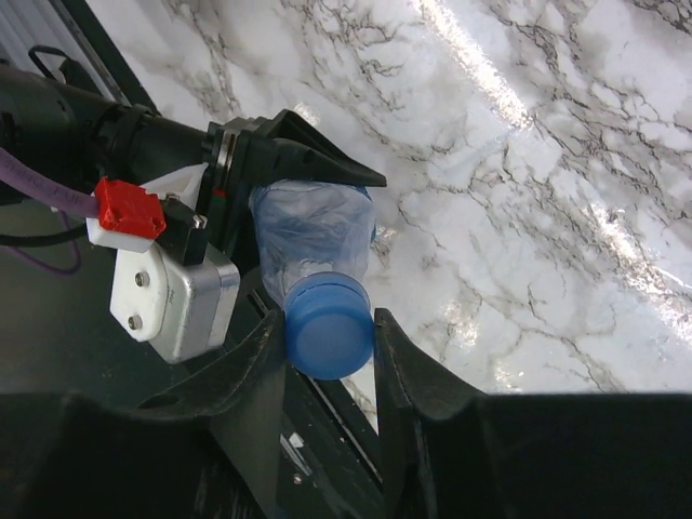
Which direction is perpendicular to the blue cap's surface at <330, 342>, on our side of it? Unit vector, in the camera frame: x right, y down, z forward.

x=0.13, y=0.34, z=-0.93

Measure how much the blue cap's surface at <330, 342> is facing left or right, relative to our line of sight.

right by 7°

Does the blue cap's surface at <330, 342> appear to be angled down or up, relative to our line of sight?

down

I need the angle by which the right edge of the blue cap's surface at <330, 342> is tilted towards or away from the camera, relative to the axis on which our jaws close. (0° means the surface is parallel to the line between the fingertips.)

away from the camera by 8°

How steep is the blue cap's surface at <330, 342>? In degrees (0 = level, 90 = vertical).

31°

